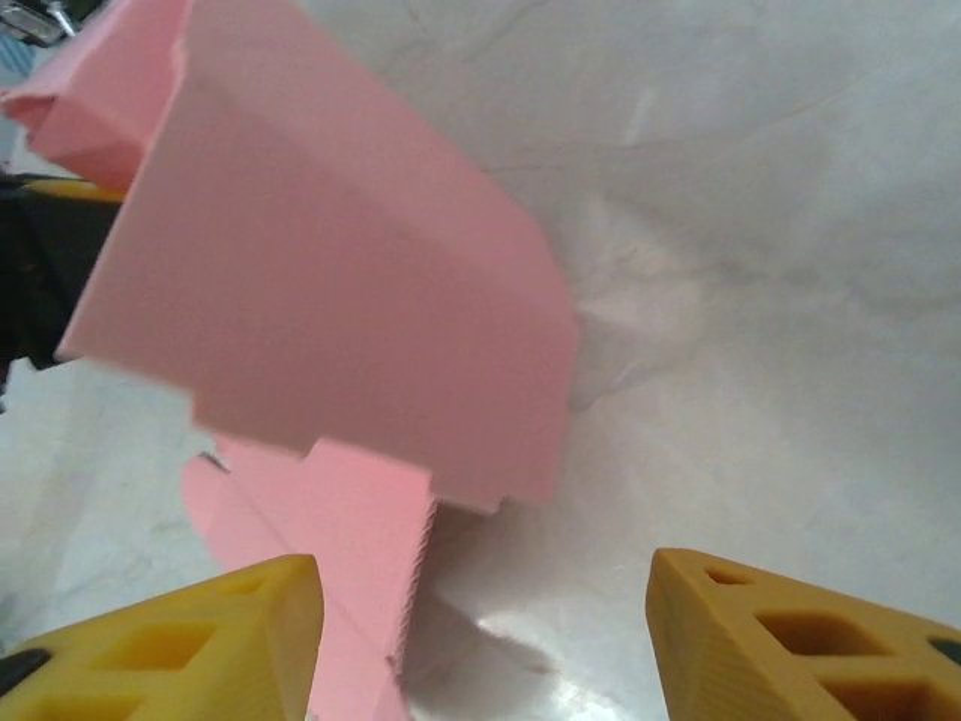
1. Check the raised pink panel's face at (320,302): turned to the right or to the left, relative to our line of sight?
Right.
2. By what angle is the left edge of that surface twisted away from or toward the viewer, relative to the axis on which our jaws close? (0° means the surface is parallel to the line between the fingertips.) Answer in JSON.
{"direction": "toward", "degrees": 49}
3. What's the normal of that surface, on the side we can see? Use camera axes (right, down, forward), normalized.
[0.76, -0.01, -0.65]
